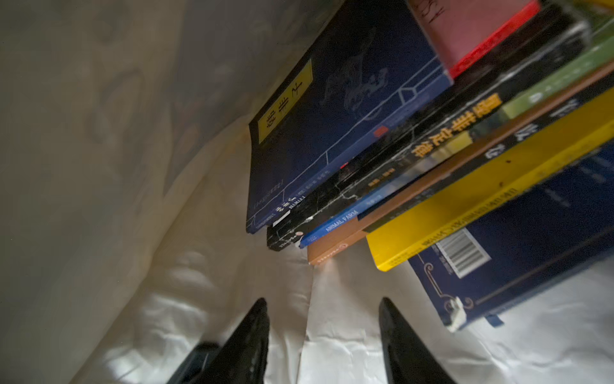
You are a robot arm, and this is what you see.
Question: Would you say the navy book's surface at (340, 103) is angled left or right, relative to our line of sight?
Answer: Left

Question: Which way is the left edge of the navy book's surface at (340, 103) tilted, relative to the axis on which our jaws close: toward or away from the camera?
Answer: Away from the camera

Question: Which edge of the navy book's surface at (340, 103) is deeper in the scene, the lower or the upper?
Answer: The upper edge

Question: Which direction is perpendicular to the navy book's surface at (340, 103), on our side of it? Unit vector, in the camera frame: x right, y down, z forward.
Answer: (-0.77, -0.32, -0.56)

